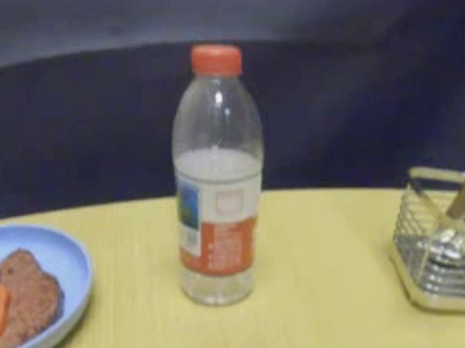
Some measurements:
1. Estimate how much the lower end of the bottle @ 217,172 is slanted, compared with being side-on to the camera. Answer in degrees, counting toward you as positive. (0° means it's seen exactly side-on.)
-19
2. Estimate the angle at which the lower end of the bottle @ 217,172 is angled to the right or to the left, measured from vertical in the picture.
to the left by 1 degree
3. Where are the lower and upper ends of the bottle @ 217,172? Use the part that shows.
212,303 and 217,44
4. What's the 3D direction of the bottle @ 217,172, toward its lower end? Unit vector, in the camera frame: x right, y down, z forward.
(-0.05, 0.95, 0.30)
